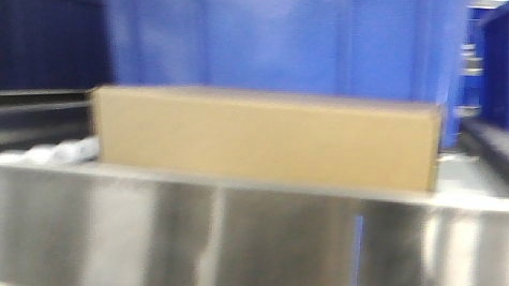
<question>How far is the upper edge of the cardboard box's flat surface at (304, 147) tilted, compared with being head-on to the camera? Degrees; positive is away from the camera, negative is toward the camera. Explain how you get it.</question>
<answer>Normal (right, down, forward): (-0.32, 0.11, -0.94)
Result: -7</answer>
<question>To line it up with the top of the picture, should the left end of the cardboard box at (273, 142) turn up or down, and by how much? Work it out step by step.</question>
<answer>Ends: left (91, 126); right (438, 157)
Result: Turn it 5 degrees down.</answer>
